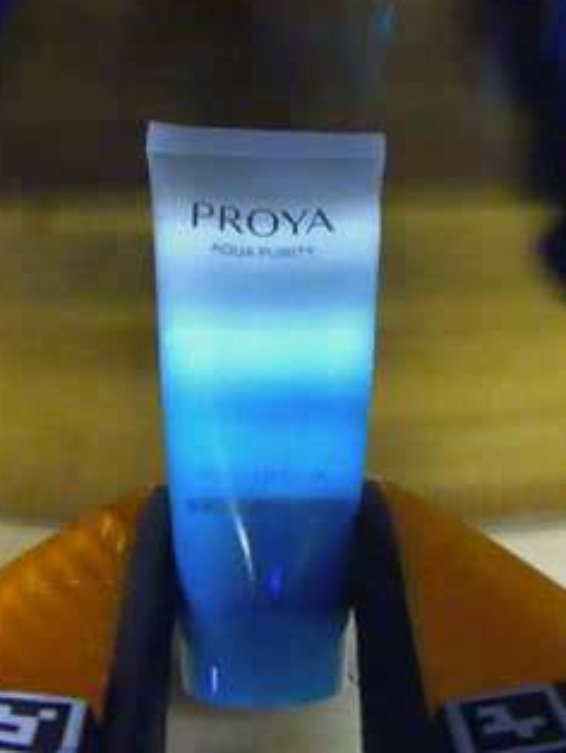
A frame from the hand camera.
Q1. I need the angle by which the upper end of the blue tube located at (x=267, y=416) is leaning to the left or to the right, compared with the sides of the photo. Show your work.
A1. Ends: upper (x=268, y=123); lower (x=265, y=706)
Result: 0 degrees

